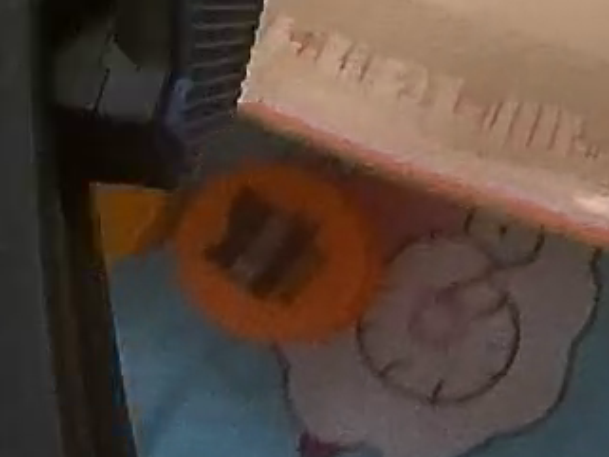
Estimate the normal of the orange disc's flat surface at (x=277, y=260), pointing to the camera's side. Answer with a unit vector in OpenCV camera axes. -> [-0.23, -0.01, -0.97]
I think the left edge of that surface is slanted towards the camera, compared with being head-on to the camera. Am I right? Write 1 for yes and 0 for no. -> 0
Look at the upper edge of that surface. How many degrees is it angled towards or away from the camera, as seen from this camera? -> 1 degree towards
